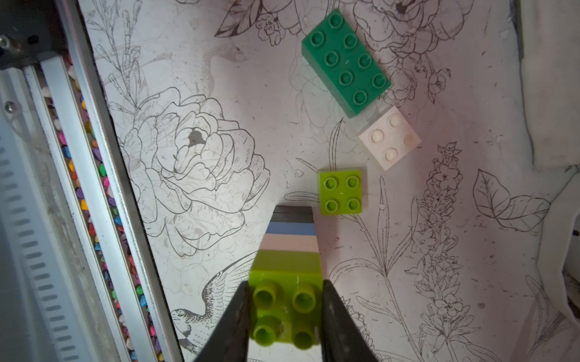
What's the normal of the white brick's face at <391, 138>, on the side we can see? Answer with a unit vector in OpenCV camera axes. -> [-0.07, 0.15, -0.99]
